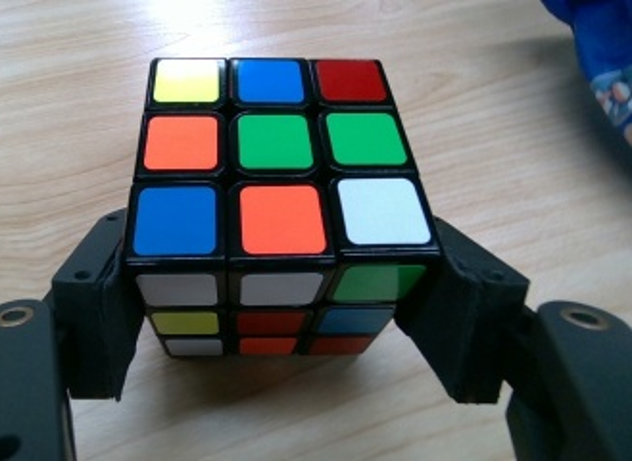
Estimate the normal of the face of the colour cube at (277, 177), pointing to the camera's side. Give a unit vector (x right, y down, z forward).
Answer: (0.18, -0.49, -0.85)
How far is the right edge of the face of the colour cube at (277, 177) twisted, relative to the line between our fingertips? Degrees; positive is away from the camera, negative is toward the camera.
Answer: 0
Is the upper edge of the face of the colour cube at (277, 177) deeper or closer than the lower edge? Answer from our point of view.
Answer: deeper
